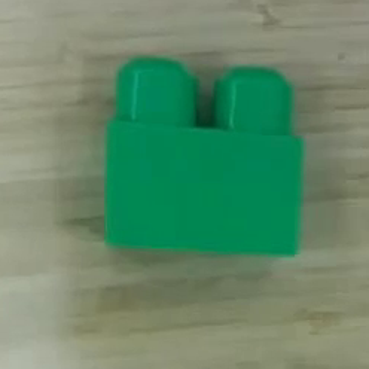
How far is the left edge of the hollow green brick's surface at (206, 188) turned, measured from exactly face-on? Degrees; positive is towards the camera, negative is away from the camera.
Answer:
3
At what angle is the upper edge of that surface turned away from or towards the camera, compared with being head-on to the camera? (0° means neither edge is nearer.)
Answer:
1° towards.
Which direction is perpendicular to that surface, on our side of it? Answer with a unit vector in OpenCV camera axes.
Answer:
(0.04, 0.02, -1.00)
